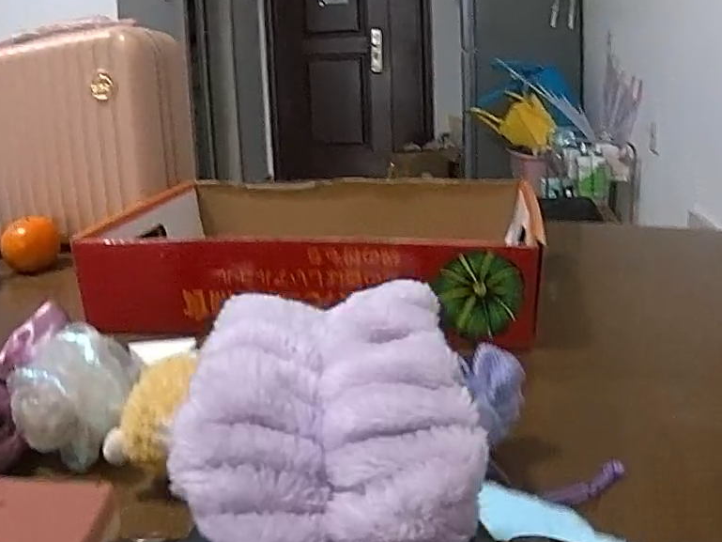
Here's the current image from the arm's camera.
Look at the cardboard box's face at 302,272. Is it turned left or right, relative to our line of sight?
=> Left
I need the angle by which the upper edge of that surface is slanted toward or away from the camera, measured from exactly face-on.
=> Toward the camera by 21 degrees
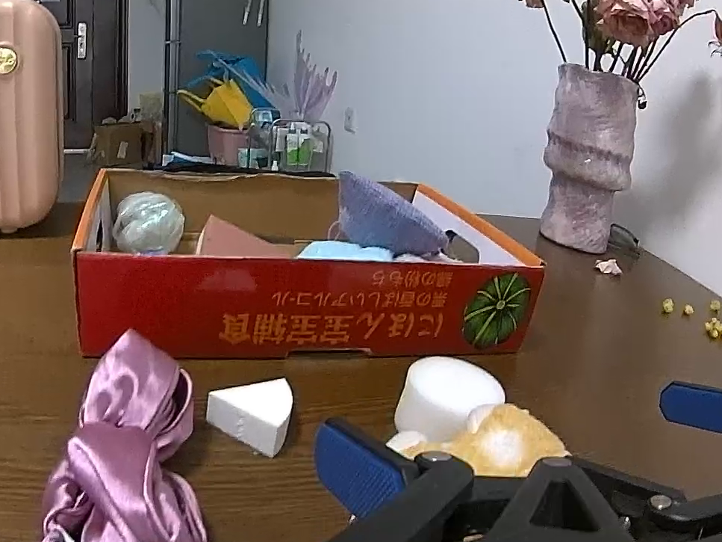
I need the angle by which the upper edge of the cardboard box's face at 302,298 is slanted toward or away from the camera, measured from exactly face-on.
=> Toward the camera by 29 degrees
